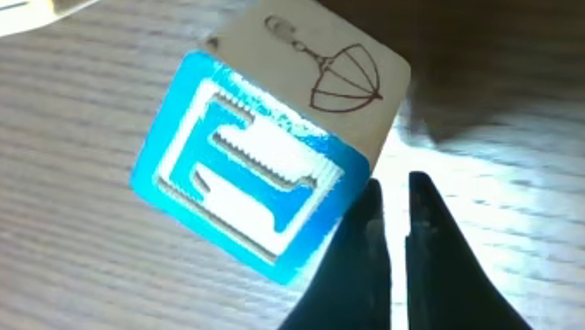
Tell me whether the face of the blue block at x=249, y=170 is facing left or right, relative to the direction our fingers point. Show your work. Normal (right, down, forward): x=-0.33, y=0.42, z=-0.85
Fingers: x=0.13, y=-0.63, z=0.76
Result: Left
